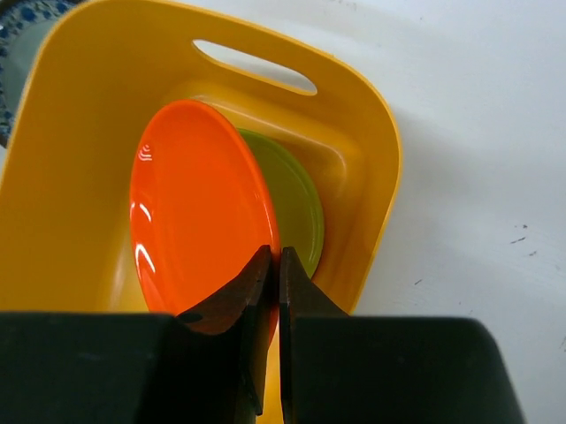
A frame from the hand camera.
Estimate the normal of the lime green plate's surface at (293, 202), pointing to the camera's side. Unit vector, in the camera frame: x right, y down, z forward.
[-0.15, 0.04, -0.99]
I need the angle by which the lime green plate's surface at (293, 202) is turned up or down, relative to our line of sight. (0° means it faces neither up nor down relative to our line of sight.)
down by 1 degree
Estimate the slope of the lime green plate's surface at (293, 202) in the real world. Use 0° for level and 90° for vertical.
3 degrees
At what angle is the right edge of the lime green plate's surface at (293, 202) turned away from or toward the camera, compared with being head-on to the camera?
toward by 7 degrees
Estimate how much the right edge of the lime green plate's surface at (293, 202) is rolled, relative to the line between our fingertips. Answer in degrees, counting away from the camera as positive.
-7
